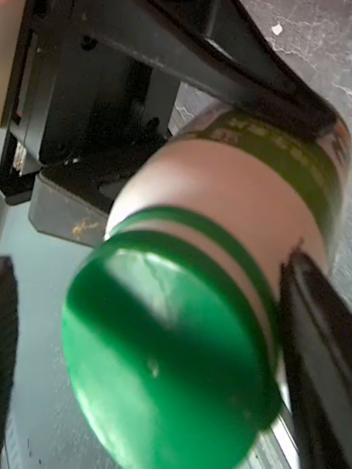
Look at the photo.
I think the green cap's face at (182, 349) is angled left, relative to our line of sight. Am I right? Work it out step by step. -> Normal (right, down, forward): [-0.25, 0.31, -0.92]
Result: Yes.
